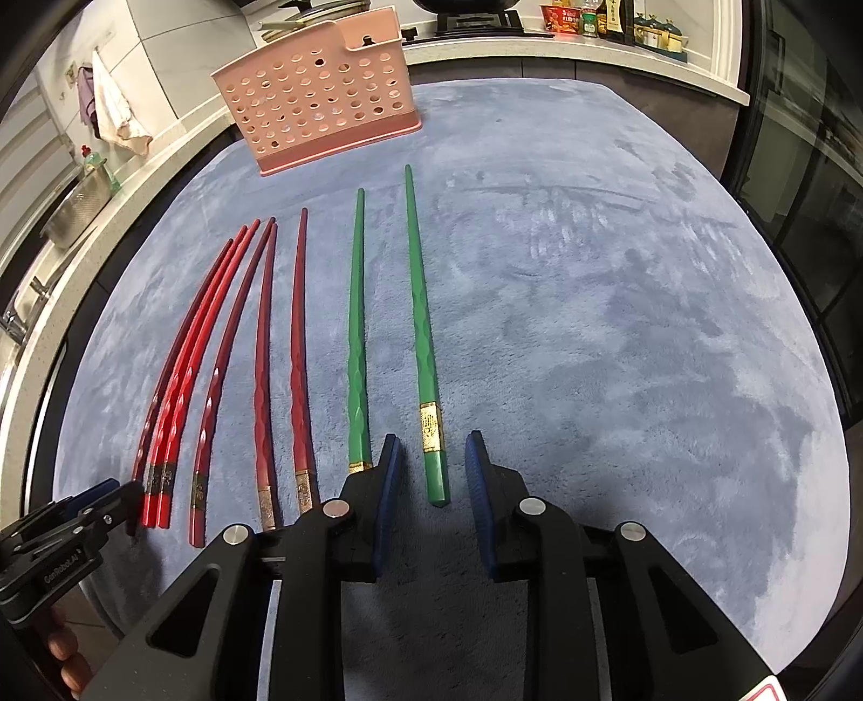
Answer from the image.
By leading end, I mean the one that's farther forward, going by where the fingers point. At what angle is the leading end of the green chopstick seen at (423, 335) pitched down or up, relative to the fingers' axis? 44 degrees up.
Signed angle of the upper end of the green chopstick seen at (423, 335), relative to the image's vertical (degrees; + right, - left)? -5
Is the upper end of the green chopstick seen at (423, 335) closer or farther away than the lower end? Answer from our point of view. Farther away.
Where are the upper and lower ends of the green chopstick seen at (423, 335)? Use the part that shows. (407, 165) and (440, 506)
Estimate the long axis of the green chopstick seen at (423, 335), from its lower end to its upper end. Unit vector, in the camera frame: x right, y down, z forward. x=-0.09, y=-0.84, z=0.54
